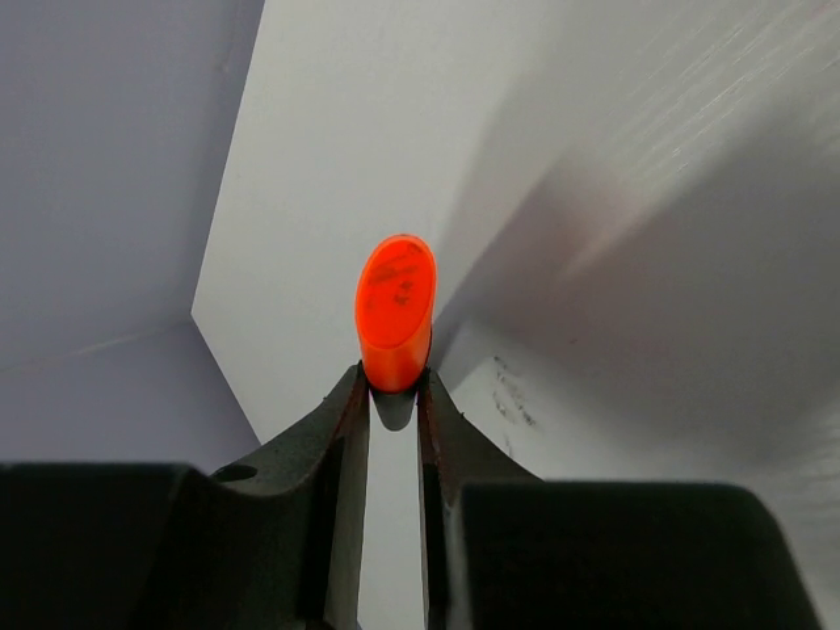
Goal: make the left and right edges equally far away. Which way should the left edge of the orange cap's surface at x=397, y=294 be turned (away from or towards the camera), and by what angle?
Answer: turn it 4° away from the camera
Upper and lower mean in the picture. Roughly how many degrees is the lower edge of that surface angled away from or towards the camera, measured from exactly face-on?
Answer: 6° towards
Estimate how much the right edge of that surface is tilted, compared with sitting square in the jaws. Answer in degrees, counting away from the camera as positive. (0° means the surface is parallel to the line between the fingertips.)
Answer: 6
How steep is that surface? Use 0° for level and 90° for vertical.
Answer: 59°
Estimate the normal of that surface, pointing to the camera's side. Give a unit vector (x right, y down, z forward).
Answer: [0.11, -0.07, -0.99]
